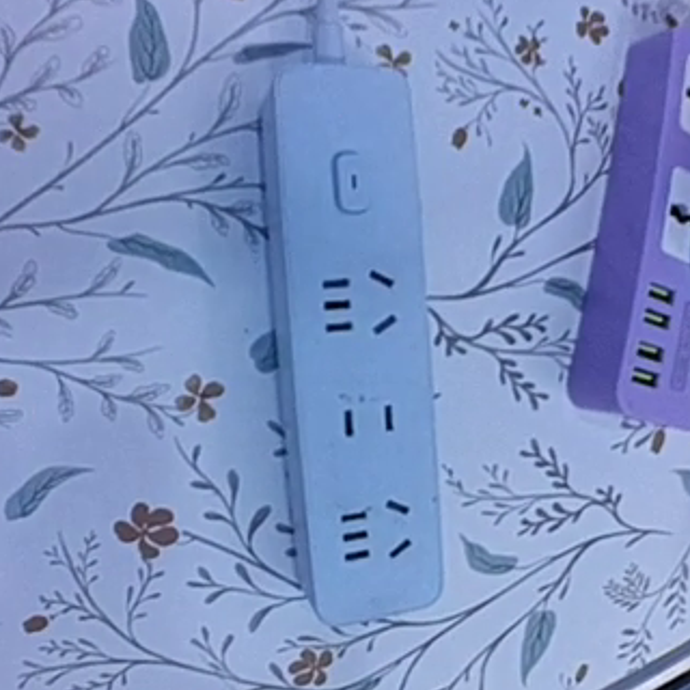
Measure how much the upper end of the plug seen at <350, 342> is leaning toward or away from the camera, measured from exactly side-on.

Toward by 4°

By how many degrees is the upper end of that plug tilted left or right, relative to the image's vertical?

Left by 4°

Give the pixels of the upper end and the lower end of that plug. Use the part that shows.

<333, 61> and <368, 622>

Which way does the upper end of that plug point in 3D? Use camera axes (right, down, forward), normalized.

(-0.06, -1.00, -0.06)

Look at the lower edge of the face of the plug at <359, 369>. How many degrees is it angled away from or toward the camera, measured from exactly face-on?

Away by 4°

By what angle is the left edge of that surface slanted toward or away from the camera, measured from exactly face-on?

Toward by 18°

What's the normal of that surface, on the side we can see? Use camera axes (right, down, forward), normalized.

(0.28, 0.04, -0.96)

